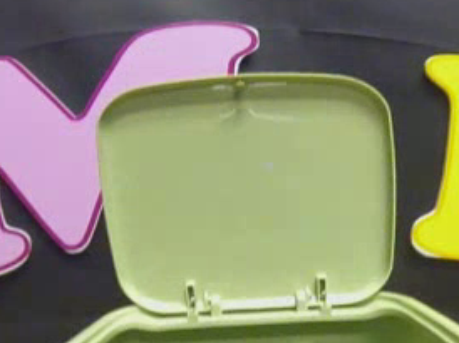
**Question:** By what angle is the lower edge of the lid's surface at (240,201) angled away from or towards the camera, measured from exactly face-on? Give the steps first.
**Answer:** Normal (right, down, forward): [-0.02, -0.10, -1.00]
Result: towards by 2°

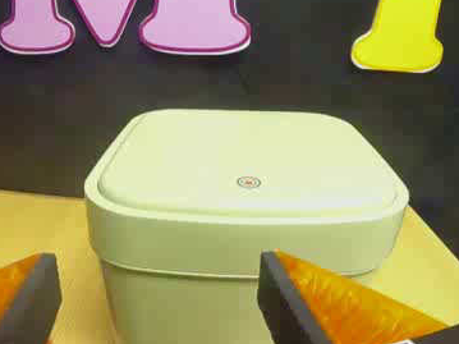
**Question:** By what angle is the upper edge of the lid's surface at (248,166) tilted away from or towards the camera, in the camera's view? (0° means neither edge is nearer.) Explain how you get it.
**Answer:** Normal (right, down, forward): [0.04, -0.89, -0.45]
Result: away by 64°

